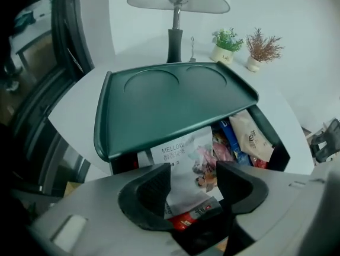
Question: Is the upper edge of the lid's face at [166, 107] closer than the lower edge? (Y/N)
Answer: N

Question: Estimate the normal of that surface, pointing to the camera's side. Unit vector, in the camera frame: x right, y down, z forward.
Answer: [-0.01, -0.43, -0.90]

